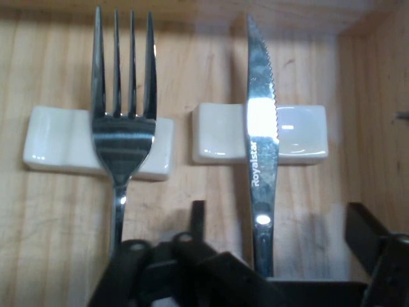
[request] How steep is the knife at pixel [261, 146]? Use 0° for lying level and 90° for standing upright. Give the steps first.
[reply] Ends: lower [264, 276]; upper [259, 14]
Axis, upper to lower (right, down, forward): x=-0.01, y=0.99, z=-0.15
Up: x=0.10, y=-0.22, z=-0.97
Result: 4°
